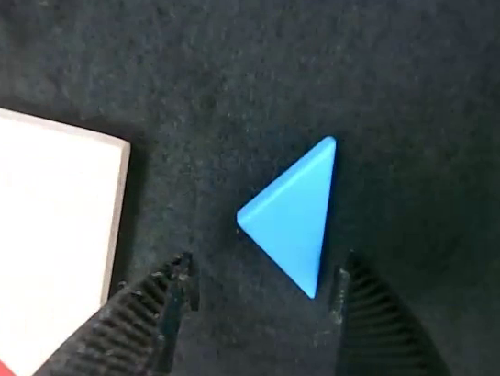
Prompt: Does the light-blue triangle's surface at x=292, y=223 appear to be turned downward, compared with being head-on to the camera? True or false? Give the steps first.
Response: Normal (right, down, forward): [0.05, 0.35, -0.94]
Result: True.

